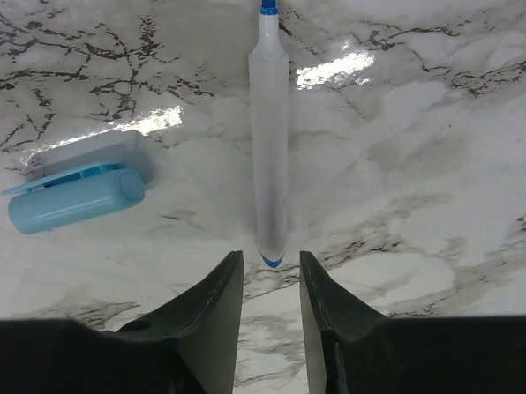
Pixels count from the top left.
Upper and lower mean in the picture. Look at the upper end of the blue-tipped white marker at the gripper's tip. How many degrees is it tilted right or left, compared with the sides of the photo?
1° left

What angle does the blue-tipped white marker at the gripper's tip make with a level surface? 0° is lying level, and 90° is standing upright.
1°

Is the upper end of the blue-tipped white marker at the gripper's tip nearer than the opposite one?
yep

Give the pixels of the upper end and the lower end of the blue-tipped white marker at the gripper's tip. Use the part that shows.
(266,0) and (272,267)

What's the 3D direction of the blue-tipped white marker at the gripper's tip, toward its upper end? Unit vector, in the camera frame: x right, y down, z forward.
x=-0.03, y=-0.82, z=-0.58

